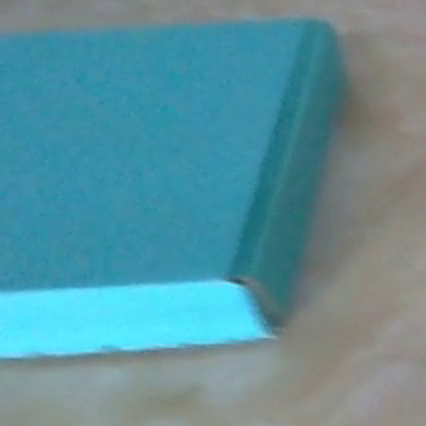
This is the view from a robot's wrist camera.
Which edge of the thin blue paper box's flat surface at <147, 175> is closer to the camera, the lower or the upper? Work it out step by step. Normal (right, down, forward): [-0.35, -0.65, -0.68]
Result: lower
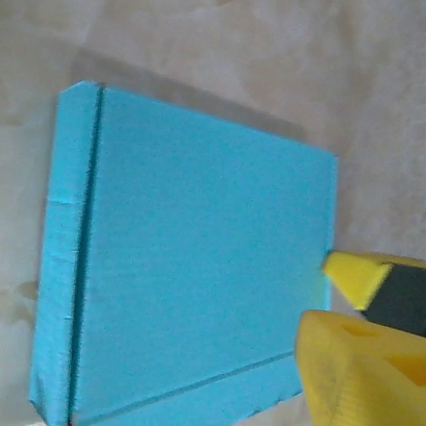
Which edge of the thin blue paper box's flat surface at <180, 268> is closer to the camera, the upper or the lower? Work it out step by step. Normal (right, down, forward): [0.76, 0.09, -0.64]
Result: upper
